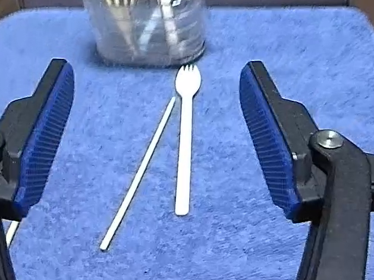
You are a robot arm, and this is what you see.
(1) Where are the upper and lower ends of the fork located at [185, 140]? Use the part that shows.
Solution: [187, 64] and [181, 215]
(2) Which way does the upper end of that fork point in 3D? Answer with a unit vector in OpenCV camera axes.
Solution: [0.02, -0.80, 0.60]
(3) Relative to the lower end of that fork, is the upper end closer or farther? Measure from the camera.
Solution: Farther
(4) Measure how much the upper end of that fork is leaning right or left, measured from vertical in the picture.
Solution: 2° right
